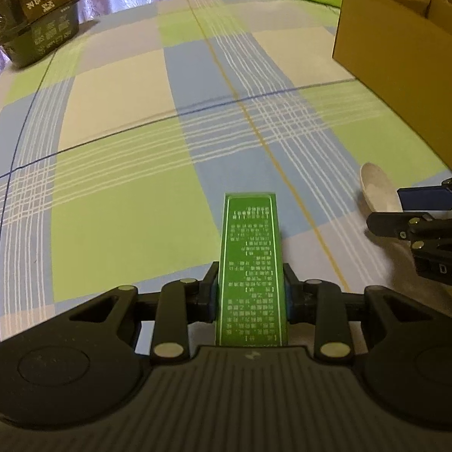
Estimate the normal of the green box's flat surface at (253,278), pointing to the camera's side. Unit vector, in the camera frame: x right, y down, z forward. (-0.10, -0.63, -0.77)
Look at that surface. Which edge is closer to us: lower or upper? the lower edge
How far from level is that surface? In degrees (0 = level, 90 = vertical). 12 deg
